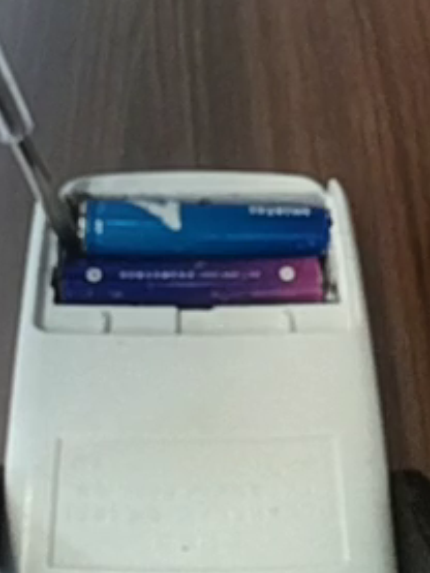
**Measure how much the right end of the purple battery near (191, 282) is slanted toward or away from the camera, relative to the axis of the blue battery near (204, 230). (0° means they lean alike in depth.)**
0°.

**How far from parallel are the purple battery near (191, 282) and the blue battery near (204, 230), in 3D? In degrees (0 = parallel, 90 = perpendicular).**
1°.

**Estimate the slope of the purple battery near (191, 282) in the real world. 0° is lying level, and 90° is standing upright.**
54°.

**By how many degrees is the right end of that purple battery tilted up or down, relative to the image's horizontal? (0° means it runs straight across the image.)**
Down by 1°.

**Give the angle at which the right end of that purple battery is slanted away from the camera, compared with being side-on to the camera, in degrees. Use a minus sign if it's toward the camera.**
1

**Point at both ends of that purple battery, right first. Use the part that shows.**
(323, 282) and (59, 279)

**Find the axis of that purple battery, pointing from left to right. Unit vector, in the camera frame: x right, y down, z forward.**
[1.00, 0.01, 0.06]

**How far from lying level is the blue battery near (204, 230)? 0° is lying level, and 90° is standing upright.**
54°.

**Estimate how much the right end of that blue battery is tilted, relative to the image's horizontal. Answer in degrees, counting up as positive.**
-1

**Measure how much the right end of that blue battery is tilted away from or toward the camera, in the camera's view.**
Away from the camera by 3°.

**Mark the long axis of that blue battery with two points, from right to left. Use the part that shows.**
(329, 231) and (79, 226)

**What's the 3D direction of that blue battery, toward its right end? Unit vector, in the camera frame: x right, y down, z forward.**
[1.00, 0.01, 0.06]

